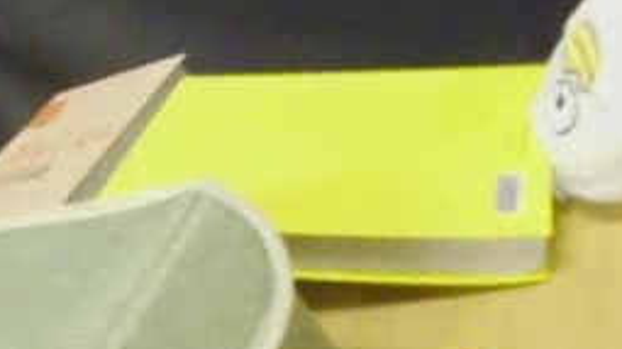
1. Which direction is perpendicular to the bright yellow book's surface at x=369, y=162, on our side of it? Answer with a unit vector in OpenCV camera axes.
[-0.22, -0.73, -0.65]
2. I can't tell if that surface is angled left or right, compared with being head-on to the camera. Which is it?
left
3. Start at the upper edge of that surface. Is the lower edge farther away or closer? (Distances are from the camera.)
closer
